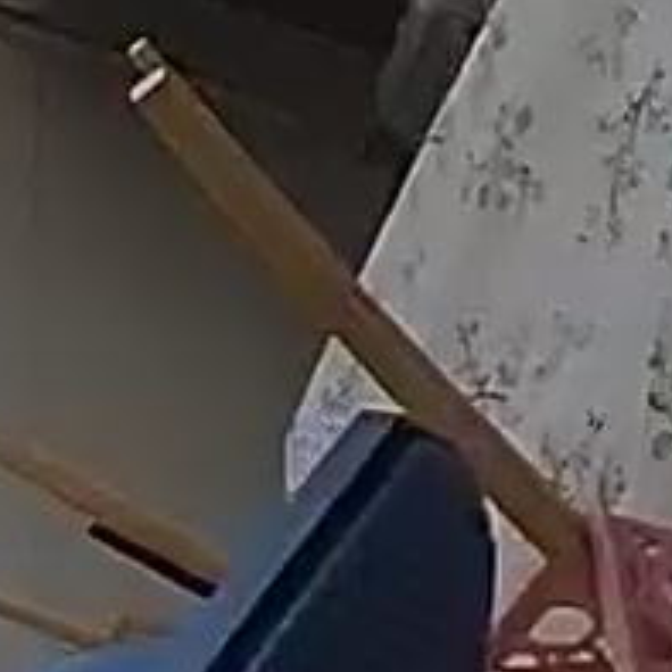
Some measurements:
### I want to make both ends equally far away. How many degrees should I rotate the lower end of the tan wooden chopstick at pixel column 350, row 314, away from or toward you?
Turn it toward me by 20°

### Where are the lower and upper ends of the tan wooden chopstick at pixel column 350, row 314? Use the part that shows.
column 593, row 558 and column 122, row 58

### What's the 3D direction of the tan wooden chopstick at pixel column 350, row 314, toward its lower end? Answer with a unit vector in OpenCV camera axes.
x=0.66, y=0.67, z=0.33

